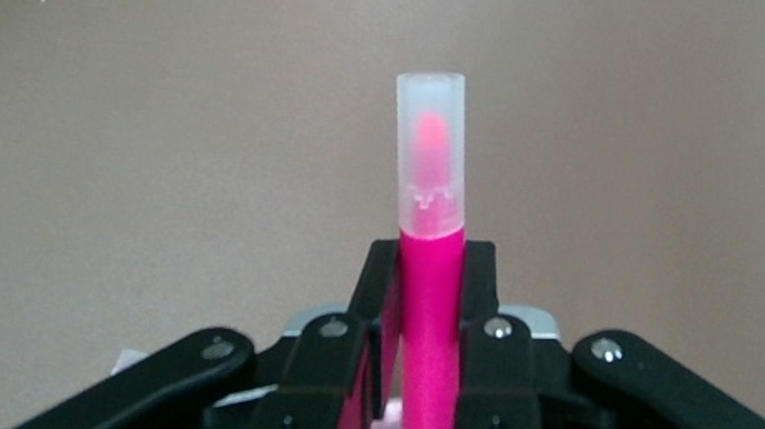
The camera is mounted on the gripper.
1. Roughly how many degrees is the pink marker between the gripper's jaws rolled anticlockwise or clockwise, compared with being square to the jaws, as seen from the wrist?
2° clockwise
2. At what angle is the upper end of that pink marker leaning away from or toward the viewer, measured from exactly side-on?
21° toward the viewer
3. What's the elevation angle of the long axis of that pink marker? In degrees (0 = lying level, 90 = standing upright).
43°
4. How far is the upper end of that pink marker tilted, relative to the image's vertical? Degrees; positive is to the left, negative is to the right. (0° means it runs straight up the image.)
-1
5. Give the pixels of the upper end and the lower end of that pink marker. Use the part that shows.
x=433, y=74 and x=427, y=428
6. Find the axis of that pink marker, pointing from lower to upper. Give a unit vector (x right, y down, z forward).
[0.00, -0.95, -0.31]
